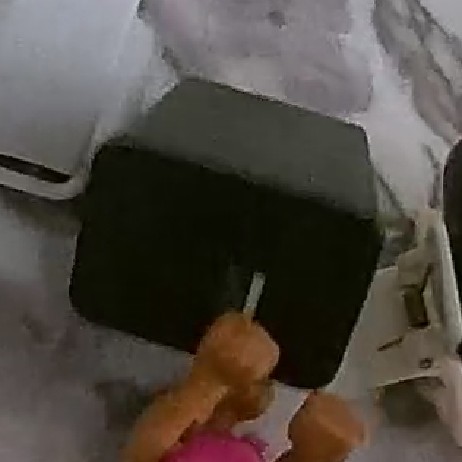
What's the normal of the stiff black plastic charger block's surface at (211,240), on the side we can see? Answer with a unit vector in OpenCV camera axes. (-0.09, 0.32, -0.94)
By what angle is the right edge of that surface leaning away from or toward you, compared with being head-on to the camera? toward me by 6 degrees
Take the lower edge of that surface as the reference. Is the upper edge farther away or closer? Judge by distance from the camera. closer
